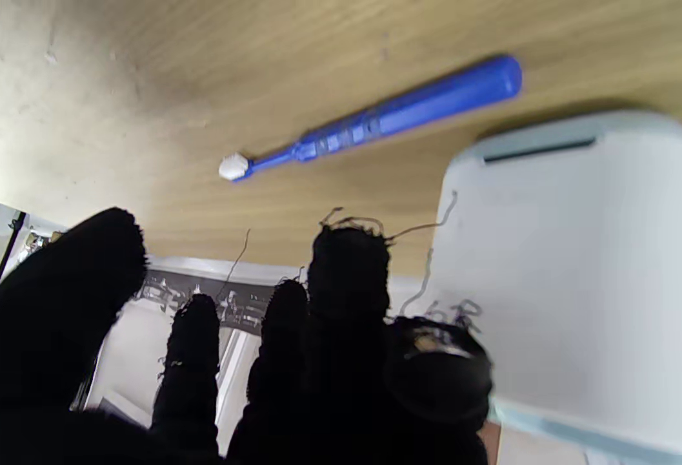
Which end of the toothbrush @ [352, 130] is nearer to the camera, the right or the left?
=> The right end
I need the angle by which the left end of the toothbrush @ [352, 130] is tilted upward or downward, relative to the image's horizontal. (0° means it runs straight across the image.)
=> Downward by 20°
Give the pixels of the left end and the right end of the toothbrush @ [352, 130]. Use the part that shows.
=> [220, 179] and [522, 68]
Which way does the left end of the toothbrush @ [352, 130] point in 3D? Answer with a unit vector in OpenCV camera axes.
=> x=-0.72, y=0.04, z=0.69
